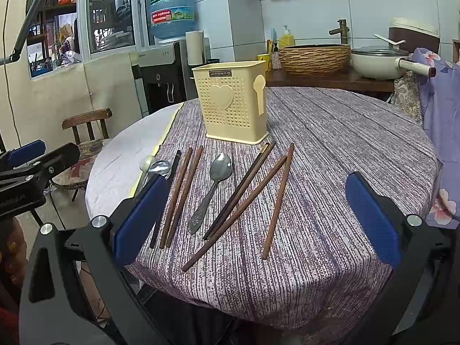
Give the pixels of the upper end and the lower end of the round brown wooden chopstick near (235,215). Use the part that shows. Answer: (285,156) and (182,270)
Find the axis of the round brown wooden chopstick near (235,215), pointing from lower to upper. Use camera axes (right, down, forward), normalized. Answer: [0.58, -0.53, 0.62]
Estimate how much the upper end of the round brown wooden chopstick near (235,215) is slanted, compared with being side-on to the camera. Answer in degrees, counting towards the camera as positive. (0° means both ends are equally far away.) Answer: -36
